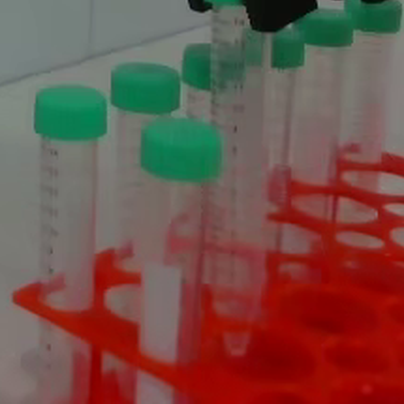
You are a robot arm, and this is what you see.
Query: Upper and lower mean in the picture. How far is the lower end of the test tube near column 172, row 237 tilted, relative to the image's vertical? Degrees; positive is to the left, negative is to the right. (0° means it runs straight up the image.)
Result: 5
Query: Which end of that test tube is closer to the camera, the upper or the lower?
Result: The upper end.
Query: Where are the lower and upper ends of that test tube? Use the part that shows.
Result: column 162, row 362 and column 182, row 119
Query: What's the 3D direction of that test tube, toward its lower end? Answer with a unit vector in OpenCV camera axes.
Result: (-0.11, 0.91, 0.40)
